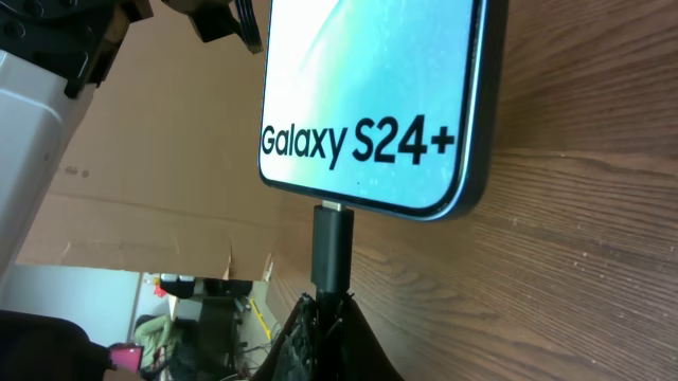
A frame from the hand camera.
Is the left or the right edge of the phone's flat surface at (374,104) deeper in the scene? left
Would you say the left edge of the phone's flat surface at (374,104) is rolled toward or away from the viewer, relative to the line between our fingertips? away
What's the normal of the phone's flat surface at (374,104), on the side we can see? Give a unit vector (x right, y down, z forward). [-0.71, -0.06, -0.70]
